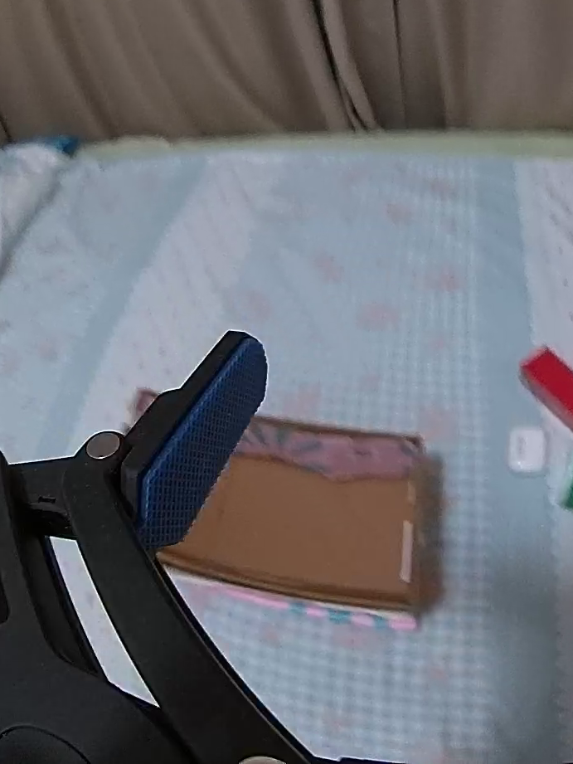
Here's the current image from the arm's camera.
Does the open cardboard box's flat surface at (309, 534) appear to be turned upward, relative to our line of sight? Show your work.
Normal (right, down, forward): x=-0.27, y=-0.50, z=-0.82
Result: Yes
